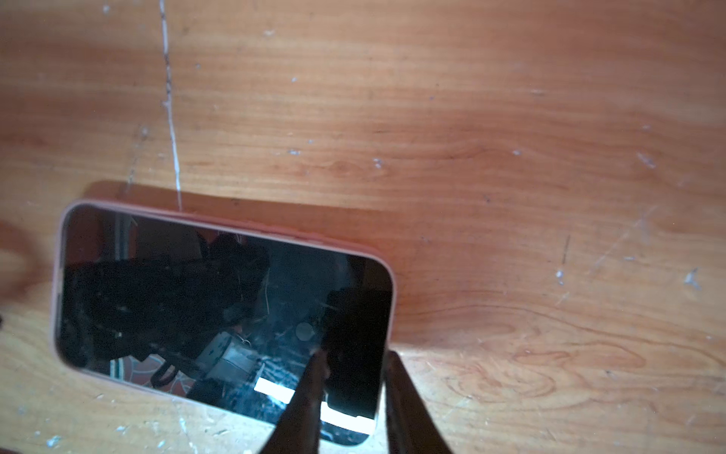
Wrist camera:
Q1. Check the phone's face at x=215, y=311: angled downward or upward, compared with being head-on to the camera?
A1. Down.

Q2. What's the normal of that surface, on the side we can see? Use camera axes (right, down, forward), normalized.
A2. [-0.04, 0.10, -0.99]

